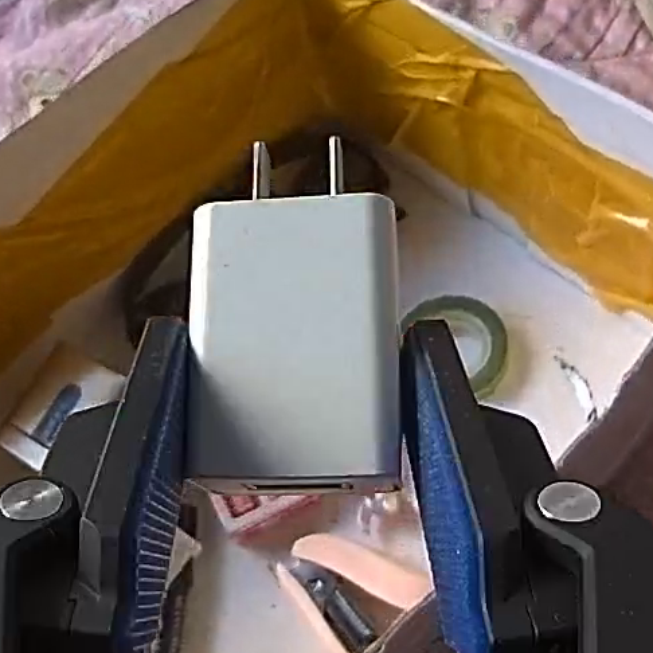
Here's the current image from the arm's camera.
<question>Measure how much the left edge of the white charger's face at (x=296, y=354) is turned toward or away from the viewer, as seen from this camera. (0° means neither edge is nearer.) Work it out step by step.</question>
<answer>Normal (right, down, forward): [-0.10, -0.24, -0.97]
Result: 8 degrees away</answer>
